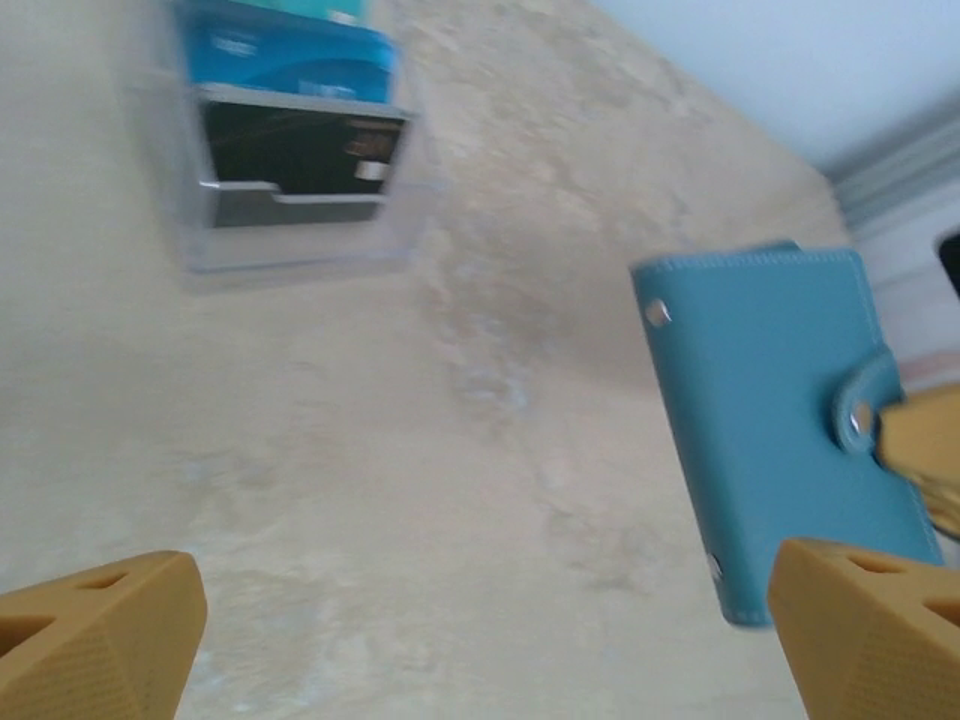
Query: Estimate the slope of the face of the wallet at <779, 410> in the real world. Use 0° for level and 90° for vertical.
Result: 24 degrees
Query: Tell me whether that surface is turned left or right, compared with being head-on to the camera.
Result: right
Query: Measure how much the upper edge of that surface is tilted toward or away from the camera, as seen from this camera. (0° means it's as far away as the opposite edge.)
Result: 7 degrees away from the camera
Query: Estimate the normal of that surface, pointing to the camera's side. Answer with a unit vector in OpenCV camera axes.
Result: x=0.27, y=-0.16, z=-0.95
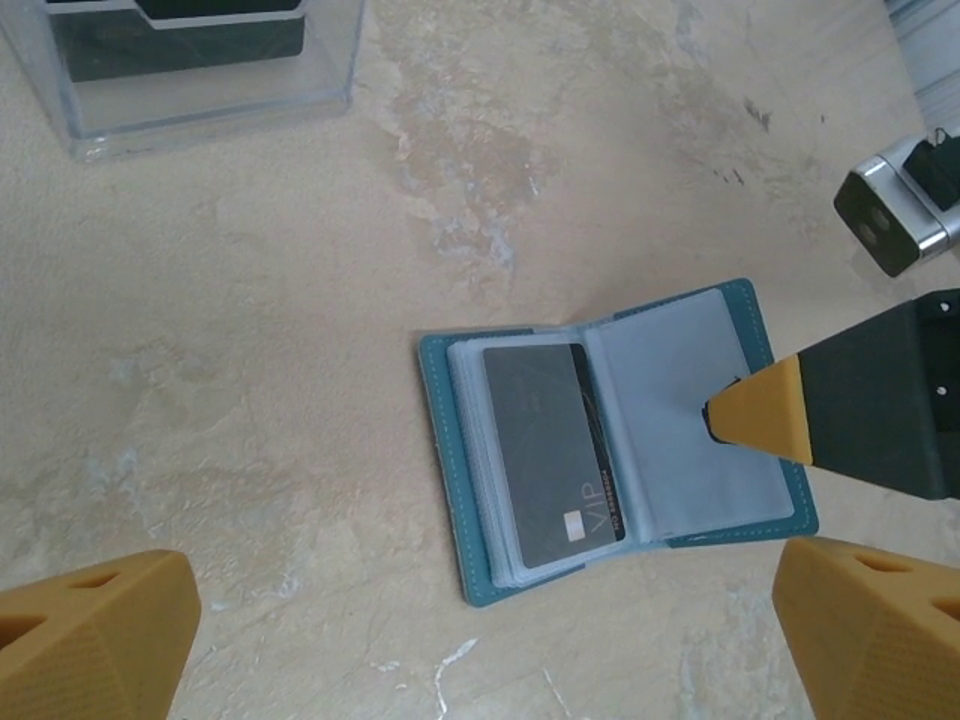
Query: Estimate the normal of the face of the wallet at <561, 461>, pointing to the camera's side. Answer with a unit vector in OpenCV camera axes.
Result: x=0.50, y=-0.26, z=-0.83
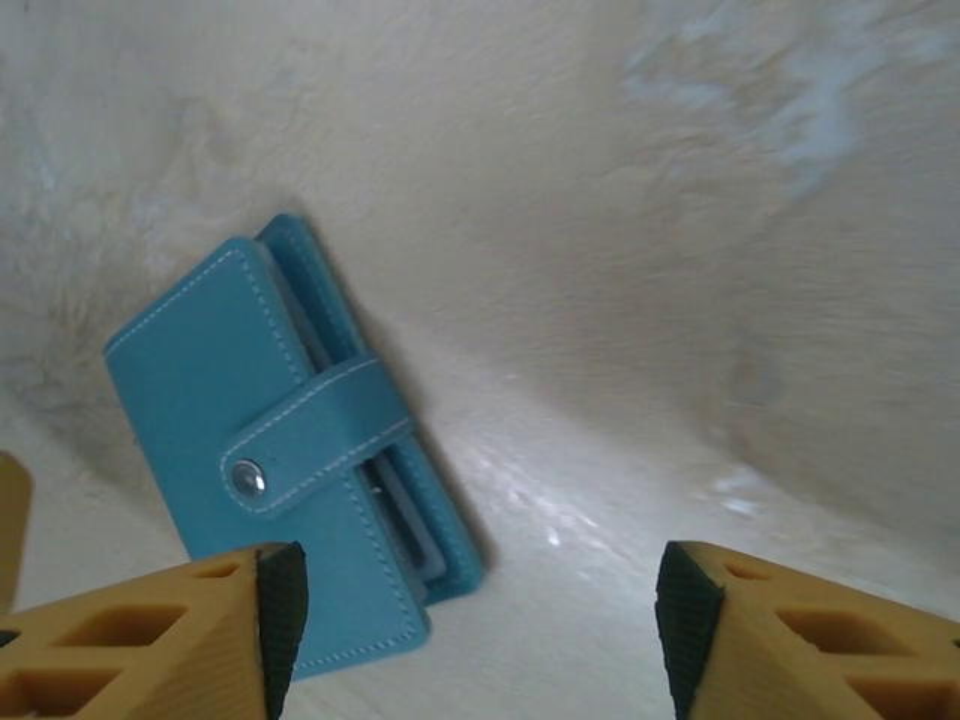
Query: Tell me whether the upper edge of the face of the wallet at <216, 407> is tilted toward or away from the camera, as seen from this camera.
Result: toward the camera
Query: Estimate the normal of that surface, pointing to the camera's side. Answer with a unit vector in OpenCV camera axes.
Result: x=-0.42, y=0.16, z=-0.89
